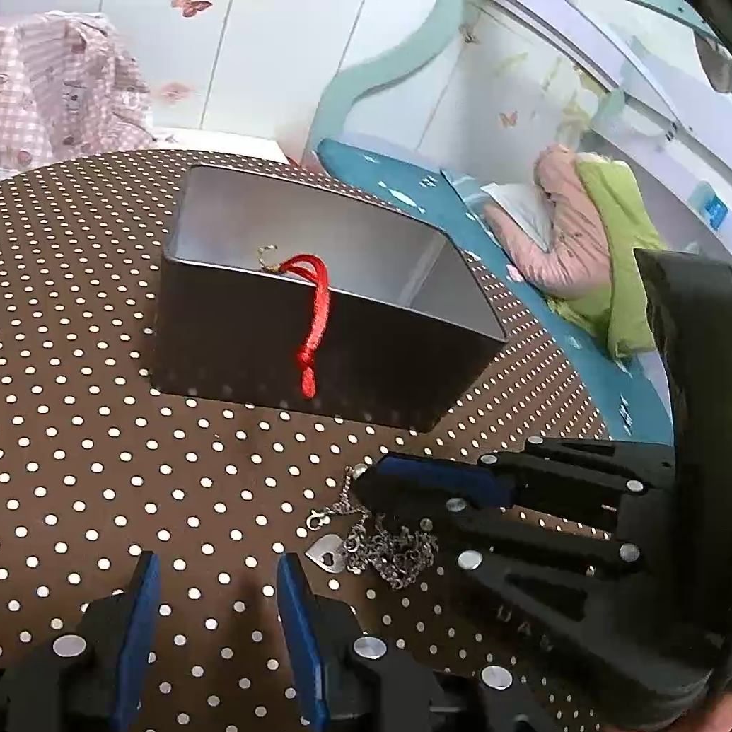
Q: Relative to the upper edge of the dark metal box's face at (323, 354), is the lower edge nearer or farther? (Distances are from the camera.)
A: Farther
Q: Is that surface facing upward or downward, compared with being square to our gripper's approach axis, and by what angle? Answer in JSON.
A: {"direction": "down", "degrees": 43}
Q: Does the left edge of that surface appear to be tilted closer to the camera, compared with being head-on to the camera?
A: Yep
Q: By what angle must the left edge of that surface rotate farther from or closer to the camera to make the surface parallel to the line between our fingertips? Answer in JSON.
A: {"turn": "closer", "degrees": 3}
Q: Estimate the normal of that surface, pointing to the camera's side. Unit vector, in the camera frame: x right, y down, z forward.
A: x=0.16, y=0.73, z=-0.66
